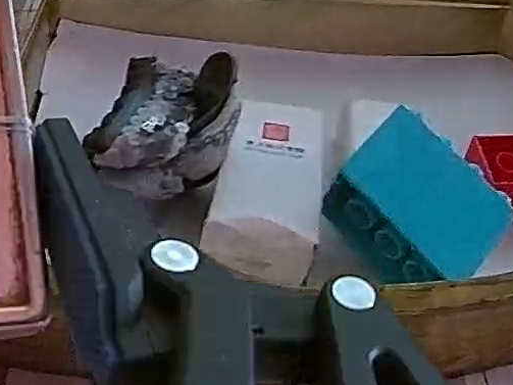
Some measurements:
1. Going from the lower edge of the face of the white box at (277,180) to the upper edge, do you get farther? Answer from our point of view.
Yep.
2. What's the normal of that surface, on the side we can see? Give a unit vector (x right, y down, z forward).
x=0.22, y=-0.72, z=-0.66
